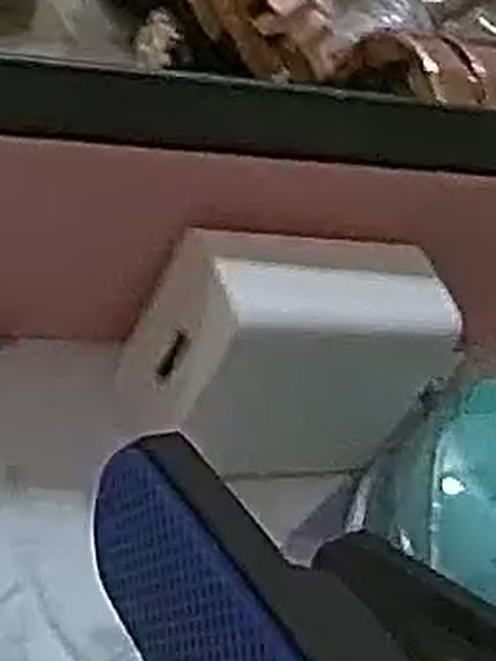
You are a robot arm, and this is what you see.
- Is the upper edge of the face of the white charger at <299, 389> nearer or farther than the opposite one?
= Nearer.
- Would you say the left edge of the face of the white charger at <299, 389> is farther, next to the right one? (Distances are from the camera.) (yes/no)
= No.
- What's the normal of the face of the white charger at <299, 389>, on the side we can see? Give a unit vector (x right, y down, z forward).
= x=0.35, y=0.70, z=-0.63
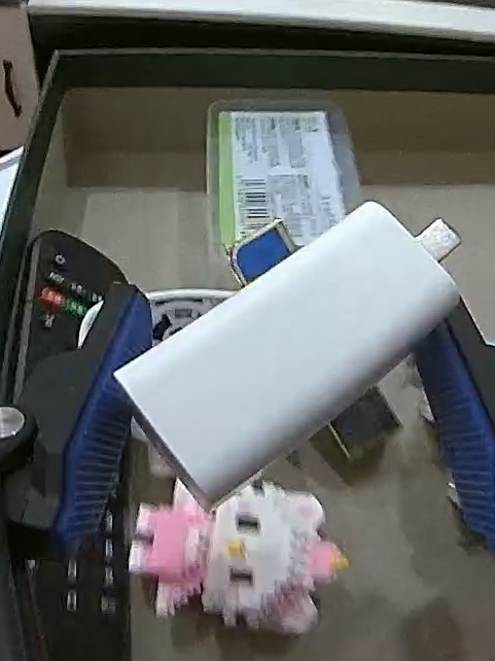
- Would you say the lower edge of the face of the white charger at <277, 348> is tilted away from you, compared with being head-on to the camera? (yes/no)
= No.
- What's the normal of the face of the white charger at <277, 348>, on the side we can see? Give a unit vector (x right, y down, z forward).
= x=0.08, y=-0.29, z=-0.95
